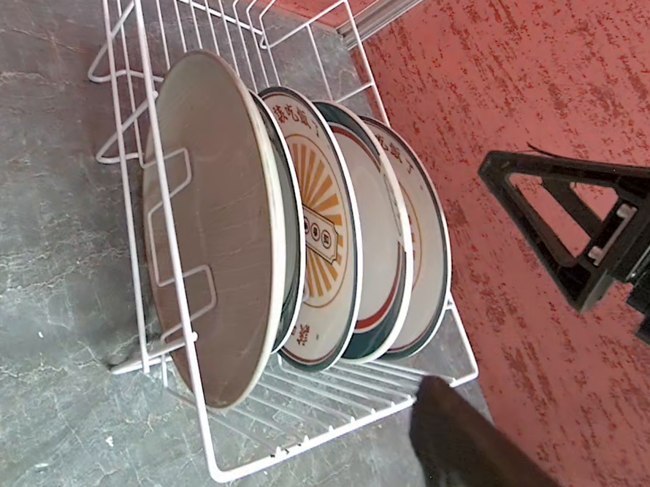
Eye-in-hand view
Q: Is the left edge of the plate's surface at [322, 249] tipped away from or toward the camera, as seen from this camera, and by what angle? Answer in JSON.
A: {"direction": "away", "degrees": 51}
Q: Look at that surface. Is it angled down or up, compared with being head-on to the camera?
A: Down
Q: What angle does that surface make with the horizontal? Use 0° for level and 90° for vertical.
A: 73 deg
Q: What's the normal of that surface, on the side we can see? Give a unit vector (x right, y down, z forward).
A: (-0.77, 0.08, -0.63)
